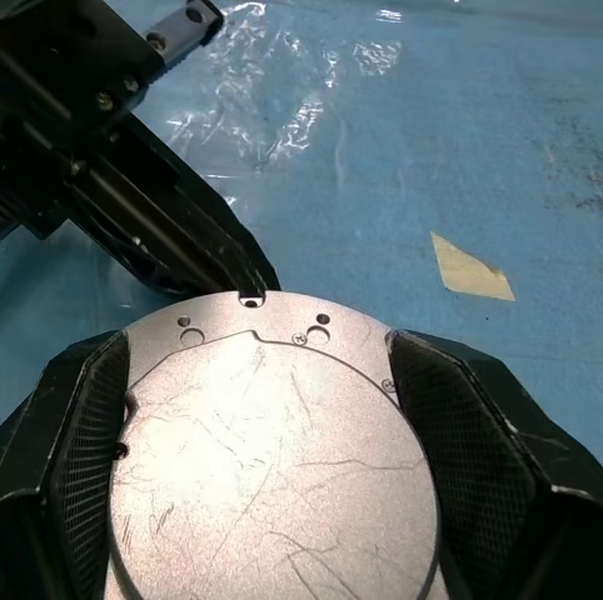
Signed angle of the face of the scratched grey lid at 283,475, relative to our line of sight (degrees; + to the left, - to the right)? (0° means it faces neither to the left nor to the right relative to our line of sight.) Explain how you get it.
Normal (right, down, forward): [0.09, -0.68, -0.73]
Result: -5

